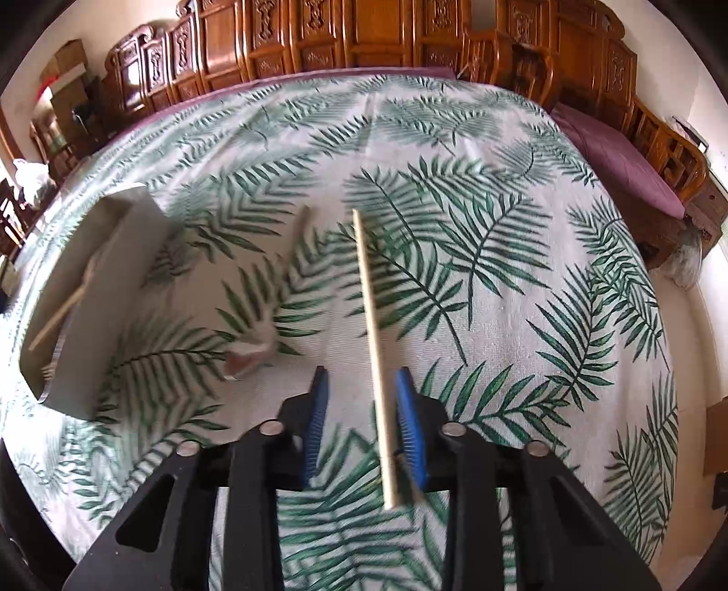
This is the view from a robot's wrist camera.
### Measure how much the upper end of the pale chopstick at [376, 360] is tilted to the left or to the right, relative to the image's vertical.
Left by 7°

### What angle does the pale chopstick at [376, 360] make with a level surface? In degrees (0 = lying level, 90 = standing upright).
0°

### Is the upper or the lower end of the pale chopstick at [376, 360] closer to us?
Lower

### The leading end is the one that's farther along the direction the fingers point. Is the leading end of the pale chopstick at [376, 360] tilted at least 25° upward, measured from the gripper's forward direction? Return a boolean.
True

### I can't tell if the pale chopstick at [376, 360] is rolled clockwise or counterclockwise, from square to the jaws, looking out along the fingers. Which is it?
CCW

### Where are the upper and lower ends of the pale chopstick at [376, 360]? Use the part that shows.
[356, 209] and [394, 509]

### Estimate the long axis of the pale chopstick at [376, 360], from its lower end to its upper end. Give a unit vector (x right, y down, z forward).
x=-0.11, y=-0.86, z=0.51

